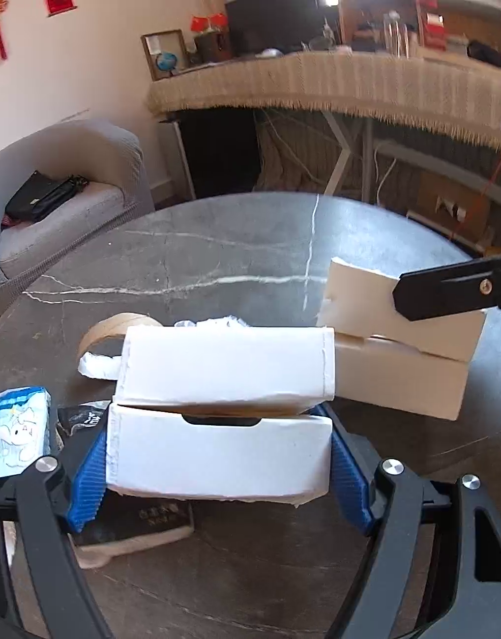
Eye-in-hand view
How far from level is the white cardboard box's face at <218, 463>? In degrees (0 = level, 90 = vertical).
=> 25°
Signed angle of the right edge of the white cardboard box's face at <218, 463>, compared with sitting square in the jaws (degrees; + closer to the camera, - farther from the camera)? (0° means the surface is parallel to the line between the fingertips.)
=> -1
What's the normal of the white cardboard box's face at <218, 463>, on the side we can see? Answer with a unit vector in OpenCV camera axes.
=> (0.12, -0.35, -0.93)
